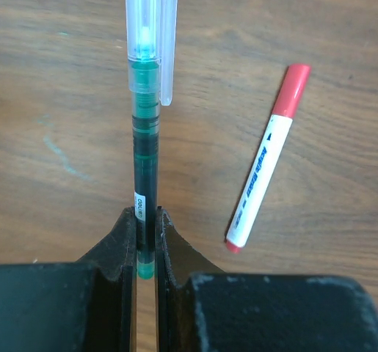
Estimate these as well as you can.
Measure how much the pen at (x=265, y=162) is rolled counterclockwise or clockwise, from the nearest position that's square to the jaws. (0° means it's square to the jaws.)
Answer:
18° clockwise.
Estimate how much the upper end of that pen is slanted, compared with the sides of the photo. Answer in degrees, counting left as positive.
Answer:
-20
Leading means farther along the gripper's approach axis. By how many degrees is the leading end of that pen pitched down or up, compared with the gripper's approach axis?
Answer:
54° up.
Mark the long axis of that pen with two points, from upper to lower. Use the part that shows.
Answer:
(x=301, y=64) and (x=231, y=251)
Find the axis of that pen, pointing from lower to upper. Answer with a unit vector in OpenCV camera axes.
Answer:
x=0.29, y=-0.94, z=-0.19
